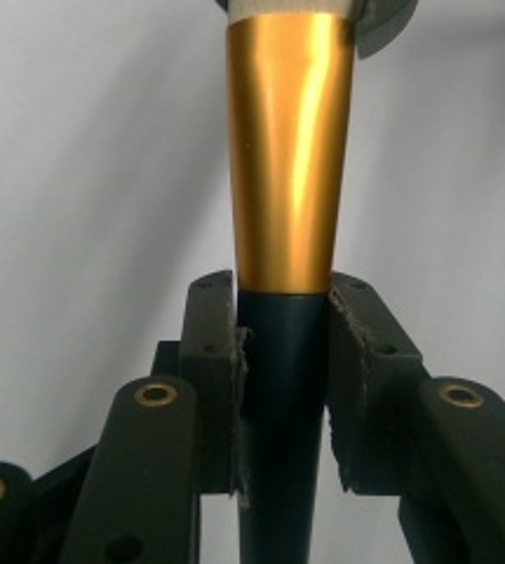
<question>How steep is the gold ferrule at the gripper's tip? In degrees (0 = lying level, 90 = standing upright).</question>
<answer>47°</answer>
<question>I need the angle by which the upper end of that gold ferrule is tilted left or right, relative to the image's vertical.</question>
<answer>right by 1°</answer>
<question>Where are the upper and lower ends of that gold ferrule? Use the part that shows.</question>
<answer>(287, 13) and (282, 292)</answer>
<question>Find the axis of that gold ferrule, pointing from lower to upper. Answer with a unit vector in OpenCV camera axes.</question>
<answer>x=0.00, y=-0.94, z=-0.33</answer>
